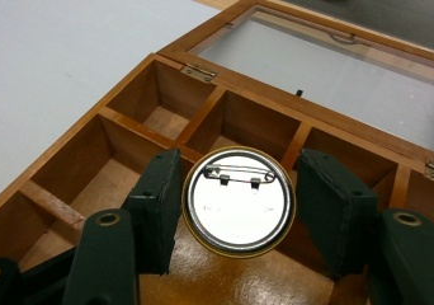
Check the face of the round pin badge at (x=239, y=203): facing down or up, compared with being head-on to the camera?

up

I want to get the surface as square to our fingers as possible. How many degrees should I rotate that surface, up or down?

turn it 43° down

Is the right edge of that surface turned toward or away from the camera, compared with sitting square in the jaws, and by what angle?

2° toward the camera

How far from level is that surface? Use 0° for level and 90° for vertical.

7°

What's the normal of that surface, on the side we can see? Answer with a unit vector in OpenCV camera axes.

x=-0.02, y=-0.43, z=-0.90

